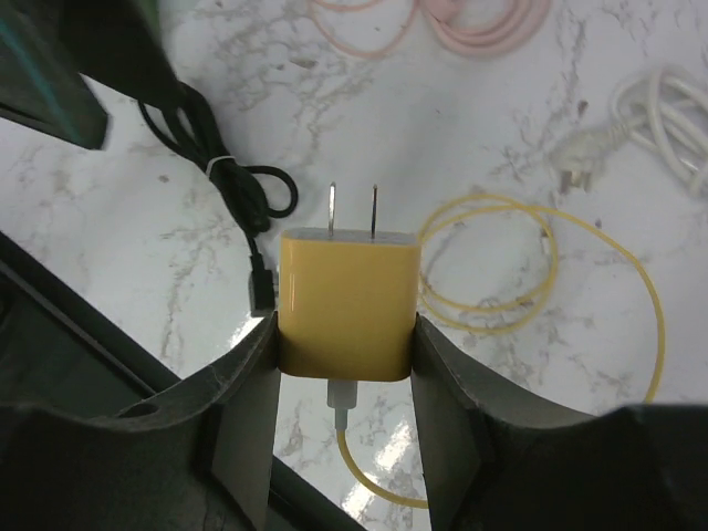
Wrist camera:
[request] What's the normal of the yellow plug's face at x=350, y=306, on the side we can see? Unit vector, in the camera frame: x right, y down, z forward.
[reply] [0.03, 0.18, -0.98]
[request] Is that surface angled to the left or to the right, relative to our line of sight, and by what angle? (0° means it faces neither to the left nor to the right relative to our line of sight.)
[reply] 1° right
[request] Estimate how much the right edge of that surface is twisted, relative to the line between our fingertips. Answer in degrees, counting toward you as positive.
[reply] -1
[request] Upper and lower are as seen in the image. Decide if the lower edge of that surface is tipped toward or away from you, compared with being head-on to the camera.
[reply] away
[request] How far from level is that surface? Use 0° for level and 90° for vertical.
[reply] 18°
